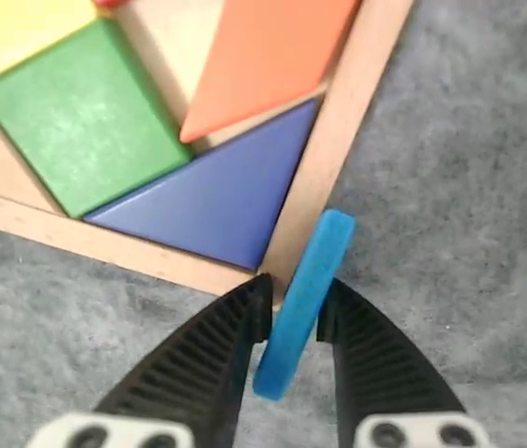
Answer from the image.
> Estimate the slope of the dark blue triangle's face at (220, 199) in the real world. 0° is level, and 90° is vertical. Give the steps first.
Normal (right, down, forward): (-0.06, 0.40, -0.92)
Up: (-0.10, 0.38, -0.92)
Result: 3 degrees
